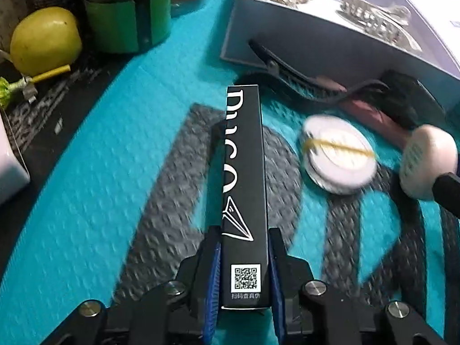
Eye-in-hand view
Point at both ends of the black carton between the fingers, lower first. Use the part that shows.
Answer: (246, 308) and (242, 85)
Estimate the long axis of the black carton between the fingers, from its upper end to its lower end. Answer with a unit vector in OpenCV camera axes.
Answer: x=-0.01, y=0.85, z=-0.52
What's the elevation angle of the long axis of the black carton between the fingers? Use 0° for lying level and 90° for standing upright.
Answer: 1 degree
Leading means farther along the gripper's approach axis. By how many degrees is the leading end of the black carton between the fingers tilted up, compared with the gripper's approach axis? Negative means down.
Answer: 41
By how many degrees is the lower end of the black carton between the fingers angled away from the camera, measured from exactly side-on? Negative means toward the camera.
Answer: -31
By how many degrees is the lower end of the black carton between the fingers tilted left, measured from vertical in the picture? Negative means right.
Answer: -1
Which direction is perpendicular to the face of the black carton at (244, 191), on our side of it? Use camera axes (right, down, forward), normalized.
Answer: x=-0.07, y=-0.52, z=-0.85
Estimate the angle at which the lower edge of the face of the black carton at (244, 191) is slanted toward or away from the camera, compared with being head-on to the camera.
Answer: Toward the camera by 27 degrees
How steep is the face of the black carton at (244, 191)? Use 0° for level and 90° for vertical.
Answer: 13 degrees
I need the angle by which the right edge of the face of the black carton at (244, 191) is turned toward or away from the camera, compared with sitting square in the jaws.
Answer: Toward the camera by 3 degrees
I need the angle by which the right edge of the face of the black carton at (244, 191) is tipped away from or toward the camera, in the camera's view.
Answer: Toward the camera by 2 degrees
